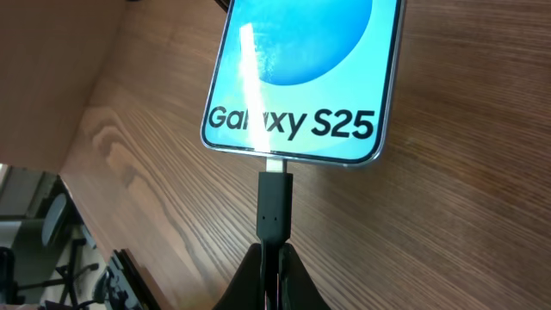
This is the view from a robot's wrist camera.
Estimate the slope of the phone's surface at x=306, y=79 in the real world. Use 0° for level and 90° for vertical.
7°

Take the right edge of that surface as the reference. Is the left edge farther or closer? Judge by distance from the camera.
farther

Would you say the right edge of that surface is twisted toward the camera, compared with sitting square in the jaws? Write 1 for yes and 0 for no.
1

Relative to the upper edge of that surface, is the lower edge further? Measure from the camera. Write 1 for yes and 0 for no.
0

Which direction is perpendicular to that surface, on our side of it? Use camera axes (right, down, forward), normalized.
(-0.45, -0.20, -0.87)

